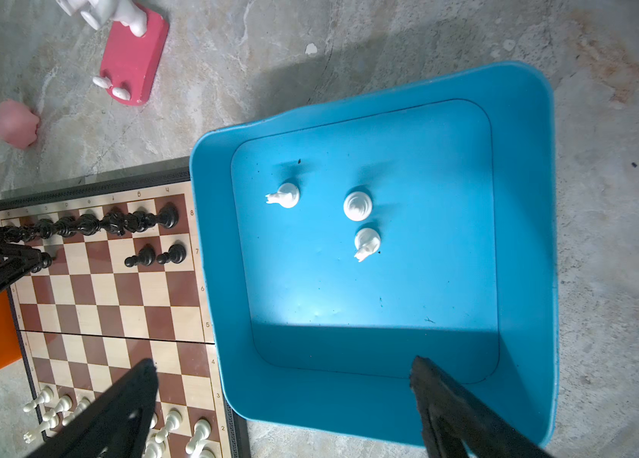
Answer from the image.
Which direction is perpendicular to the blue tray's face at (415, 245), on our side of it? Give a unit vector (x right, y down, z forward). [-0.16, 0.15, -0.98]
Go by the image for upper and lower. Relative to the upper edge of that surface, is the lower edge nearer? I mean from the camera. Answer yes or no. no
